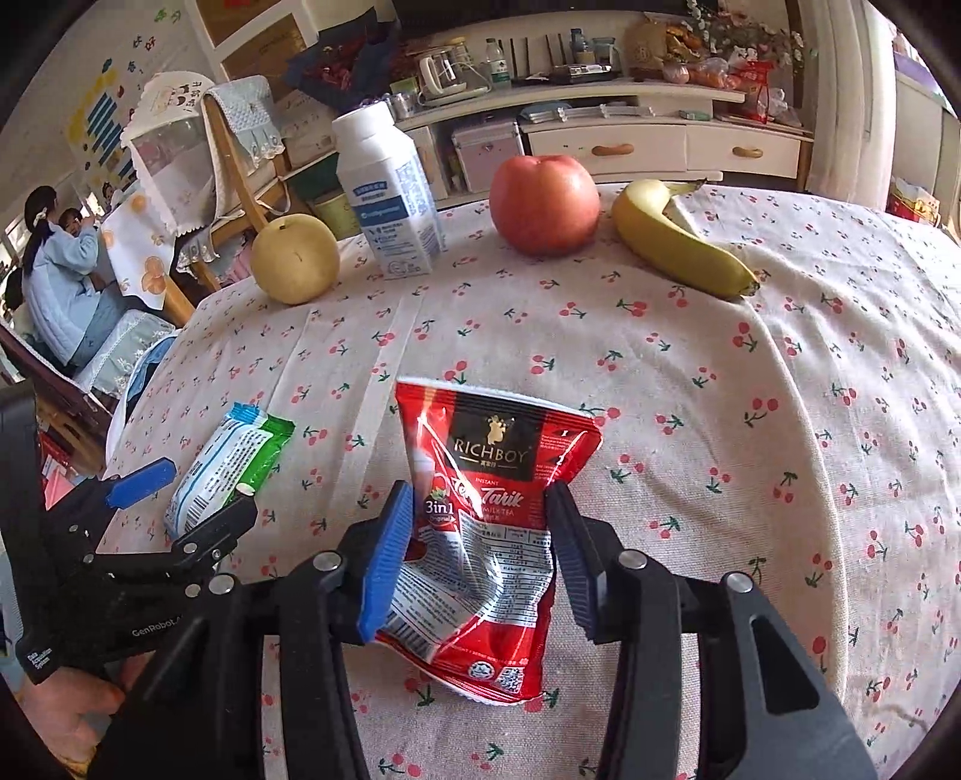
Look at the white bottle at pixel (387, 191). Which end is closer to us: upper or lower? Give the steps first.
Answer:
Ends: upper (359, 108); lower (416, 277)
Axis, lower to upper (right, down, forward): x=-0.20, y=-0.66, z=-0.73
Result: Upper.
